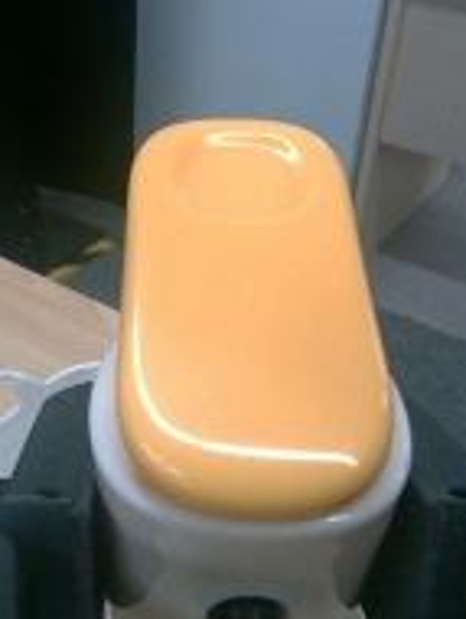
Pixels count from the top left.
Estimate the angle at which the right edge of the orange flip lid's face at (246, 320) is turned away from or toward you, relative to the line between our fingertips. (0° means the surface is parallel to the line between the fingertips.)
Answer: away by 1°
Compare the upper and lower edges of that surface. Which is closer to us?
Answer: lower
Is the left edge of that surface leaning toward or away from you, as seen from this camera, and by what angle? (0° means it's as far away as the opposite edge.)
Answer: toward by 10°
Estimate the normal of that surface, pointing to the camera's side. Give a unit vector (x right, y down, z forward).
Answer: x=0.11, y=-0.65, z=-0.75
